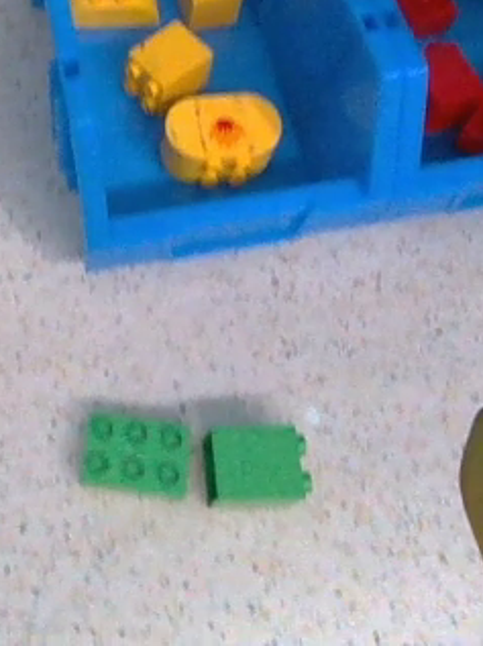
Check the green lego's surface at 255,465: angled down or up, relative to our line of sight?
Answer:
up
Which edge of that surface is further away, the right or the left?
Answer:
the right edge
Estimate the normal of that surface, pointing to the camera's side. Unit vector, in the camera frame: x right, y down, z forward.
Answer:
(0.17, -0.30, -0.94)
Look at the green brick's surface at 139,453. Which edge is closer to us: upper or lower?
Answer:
the lower edge
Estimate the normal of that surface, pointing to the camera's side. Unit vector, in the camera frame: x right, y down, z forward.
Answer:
(0.17, -0.30, -0.94)
